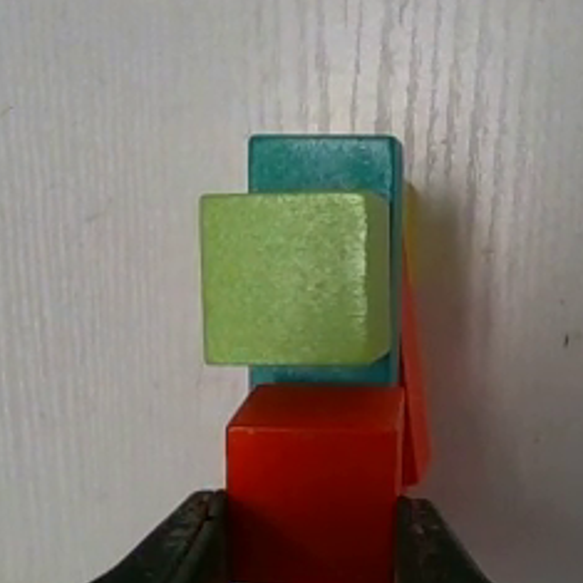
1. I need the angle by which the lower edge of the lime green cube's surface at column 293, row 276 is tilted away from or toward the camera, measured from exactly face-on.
Away from the camera by 1°.
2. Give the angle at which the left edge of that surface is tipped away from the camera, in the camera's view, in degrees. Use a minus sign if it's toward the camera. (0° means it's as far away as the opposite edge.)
12
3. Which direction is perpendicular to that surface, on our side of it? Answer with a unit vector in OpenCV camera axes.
[-0.21, 0.04, -0.98]
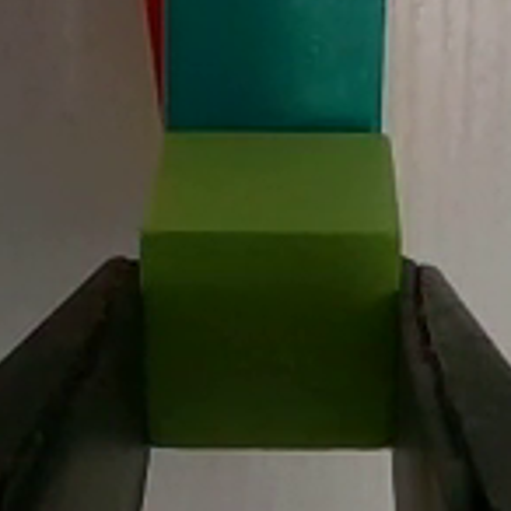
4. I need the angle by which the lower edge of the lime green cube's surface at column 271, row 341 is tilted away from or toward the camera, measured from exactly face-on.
Away from the camera by 25°.
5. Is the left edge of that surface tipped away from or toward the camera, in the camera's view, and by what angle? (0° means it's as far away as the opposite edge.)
Toward the camera by 2°.
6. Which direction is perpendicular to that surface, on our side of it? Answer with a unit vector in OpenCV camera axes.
[0.02, 0.36, -0.93]
